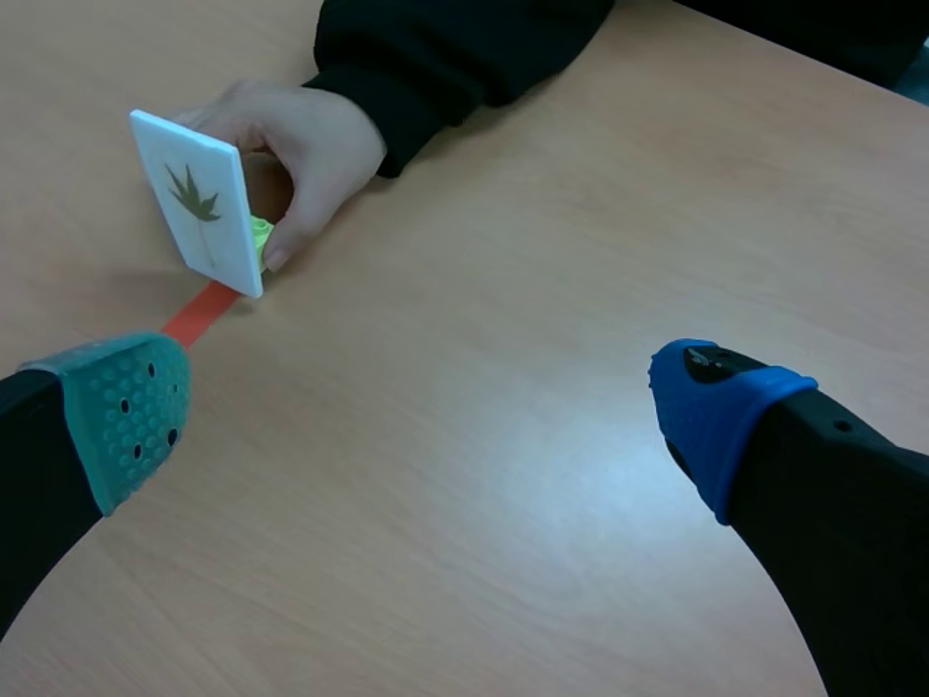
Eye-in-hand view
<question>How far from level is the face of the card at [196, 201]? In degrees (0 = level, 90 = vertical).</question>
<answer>80°</answer>
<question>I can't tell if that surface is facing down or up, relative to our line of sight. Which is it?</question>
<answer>down</answer>
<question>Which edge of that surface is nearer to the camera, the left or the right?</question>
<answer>the right edge</answer>
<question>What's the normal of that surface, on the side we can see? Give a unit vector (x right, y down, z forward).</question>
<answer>(-0.40, 0.67, -0.62)</answer>
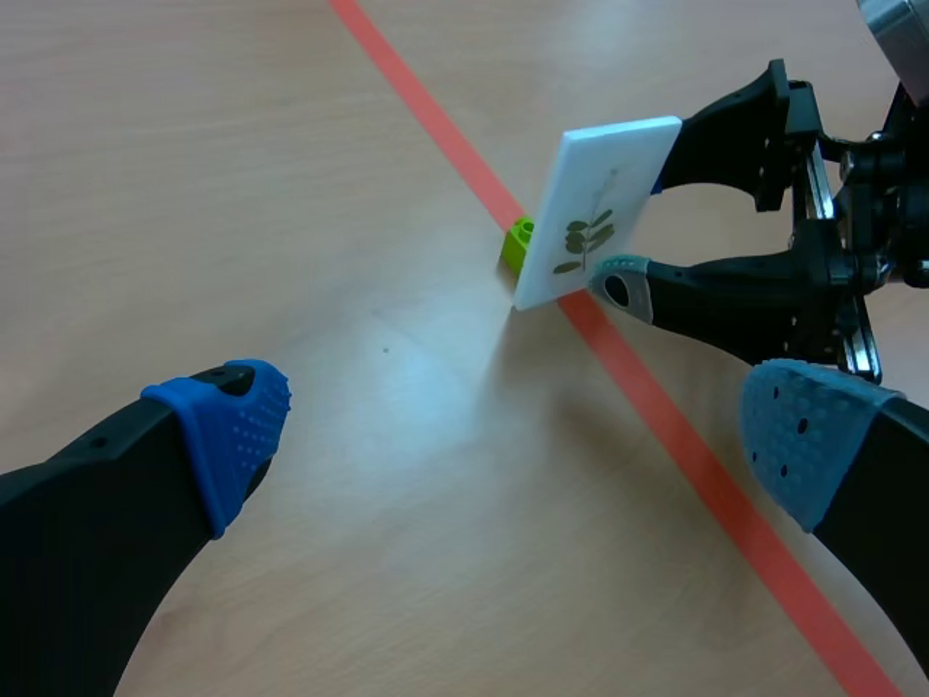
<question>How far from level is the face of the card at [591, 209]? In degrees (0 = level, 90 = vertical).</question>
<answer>84°</answer>
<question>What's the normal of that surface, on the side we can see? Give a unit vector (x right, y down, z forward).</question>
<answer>(0.41, 0.75, -0.52)</answer>
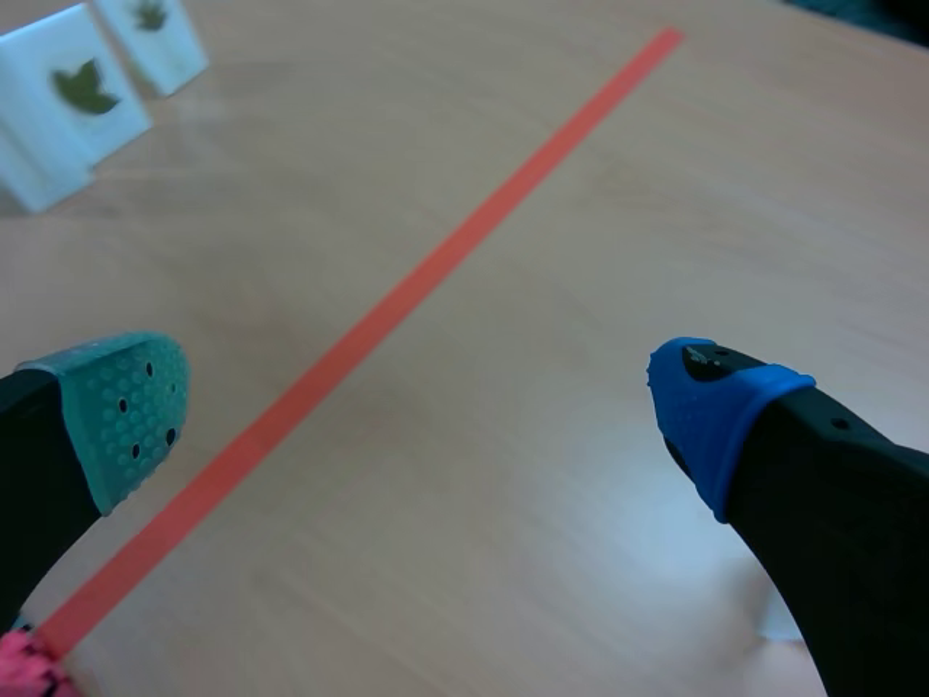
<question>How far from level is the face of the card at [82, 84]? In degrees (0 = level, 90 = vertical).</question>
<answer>90°</answer>
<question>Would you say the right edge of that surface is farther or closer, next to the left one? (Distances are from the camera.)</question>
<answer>farther</answer>
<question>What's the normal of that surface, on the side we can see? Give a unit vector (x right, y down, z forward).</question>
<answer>(0.80, 0.49, -0.35)</answer>
